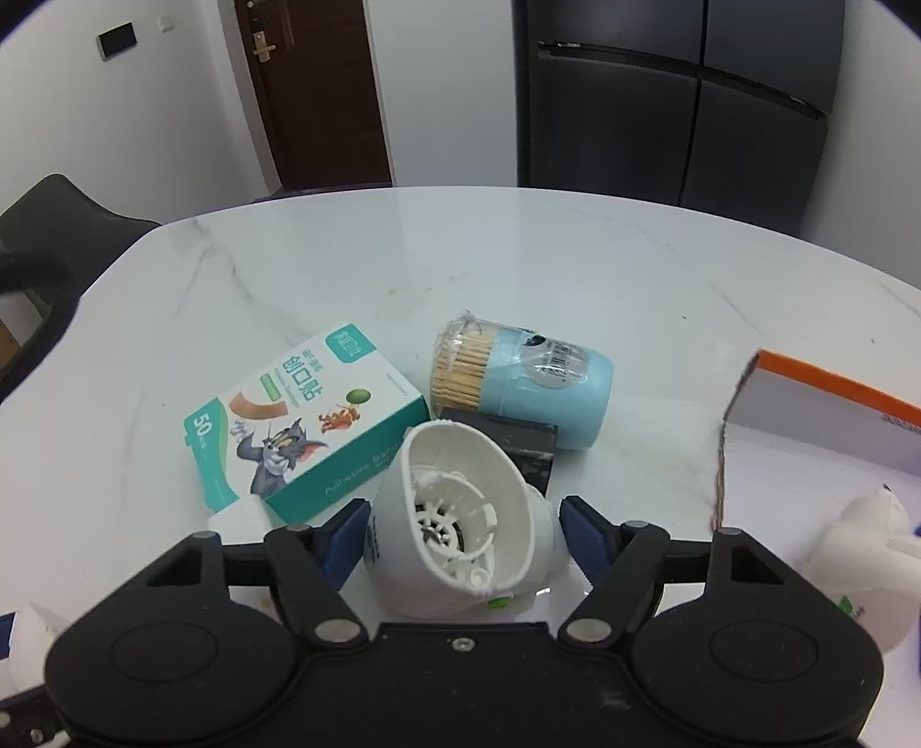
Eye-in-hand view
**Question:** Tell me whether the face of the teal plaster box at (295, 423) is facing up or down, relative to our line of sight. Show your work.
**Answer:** Normal (right, down, forward): [-0.07, -0.67, -0.74]
Result: Up.

